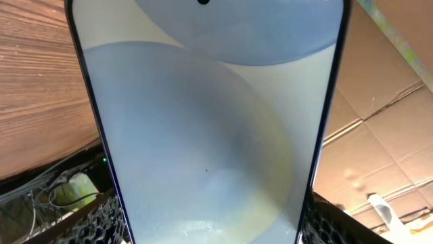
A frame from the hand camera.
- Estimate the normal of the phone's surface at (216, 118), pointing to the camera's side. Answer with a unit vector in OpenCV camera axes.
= (-0.05, 0.39, -0.92)
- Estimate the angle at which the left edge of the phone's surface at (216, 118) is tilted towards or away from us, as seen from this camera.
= 3° away
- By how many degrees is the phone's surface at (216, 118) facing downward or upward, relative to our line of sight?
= 22° down
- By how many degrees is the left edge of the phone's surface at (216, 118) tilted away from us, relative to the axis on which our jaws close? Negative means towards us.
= 2
